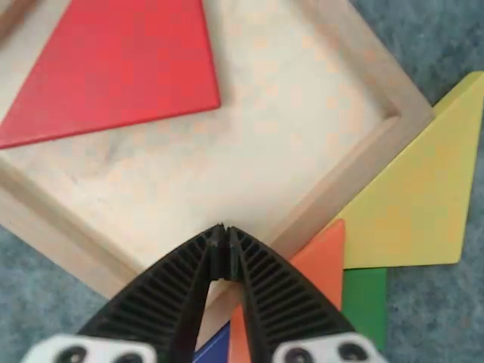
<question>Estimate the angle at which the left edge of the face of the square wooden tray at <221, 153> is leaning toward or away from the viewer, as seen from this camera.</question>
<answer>3° toward</answer>
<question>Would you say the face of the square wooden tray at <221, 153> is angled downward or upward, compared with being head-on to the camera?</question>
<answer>down</answer>
